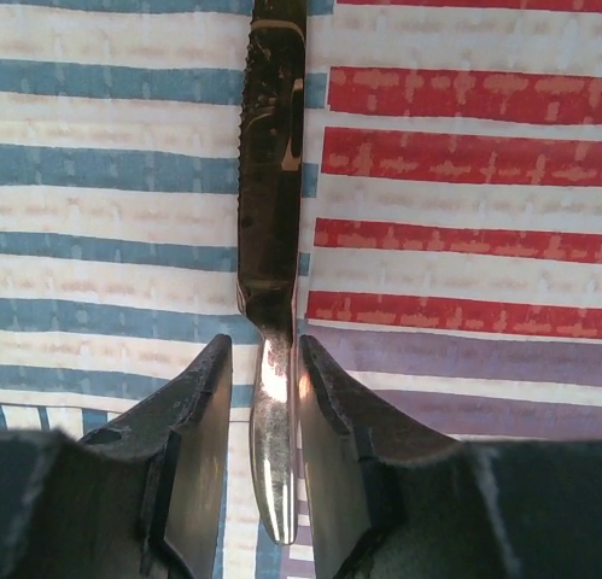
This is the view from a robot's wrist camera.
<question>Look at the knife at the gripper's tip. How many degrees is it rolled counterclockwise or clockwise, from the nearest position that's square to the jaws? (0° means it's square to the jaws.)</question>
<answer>Counterclockwise by 1 deg</answer>
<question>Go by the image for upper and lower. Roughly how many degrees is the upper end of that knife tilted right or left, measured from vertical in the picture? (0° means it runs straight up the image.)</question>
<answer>Left by 1 deg</answer>
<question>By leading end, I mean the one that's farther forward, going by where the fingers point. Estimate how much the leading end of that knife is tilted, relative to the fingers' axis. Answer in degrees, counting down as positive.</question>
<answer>-57</answer>
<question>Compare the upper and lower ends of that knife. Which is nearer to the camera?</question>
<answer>Upper</answer>
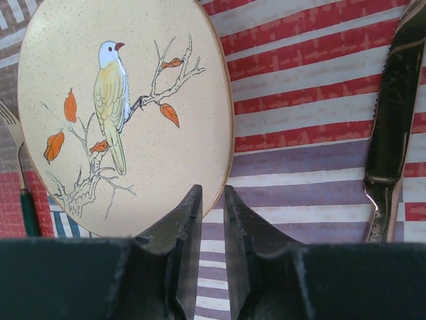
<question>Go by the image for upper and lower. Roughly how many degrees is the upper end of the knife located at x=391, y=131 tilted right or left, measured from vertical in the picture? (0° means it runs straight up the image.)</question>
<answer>Right by 8 deg</answer>
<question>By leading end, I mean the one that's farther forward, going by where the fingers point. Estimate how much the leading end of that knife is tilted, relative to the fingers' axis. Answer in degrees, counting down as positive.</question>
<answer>-51</answer>
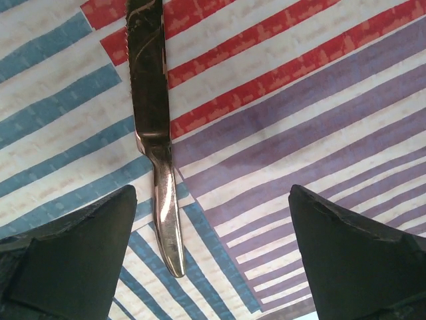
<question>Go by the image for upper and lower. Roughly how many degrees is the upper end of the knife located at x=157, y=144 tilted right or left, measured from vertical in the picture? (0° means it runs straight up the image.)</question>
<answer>Left by 8 deg</answer>
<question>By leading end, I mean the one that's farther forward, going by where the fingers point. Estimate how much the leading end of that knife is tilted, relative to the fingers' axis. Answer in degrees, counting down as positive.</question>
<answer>-63</answer>
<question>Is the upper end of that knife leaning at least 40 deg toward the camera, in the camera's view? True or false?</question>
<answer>False</answer>
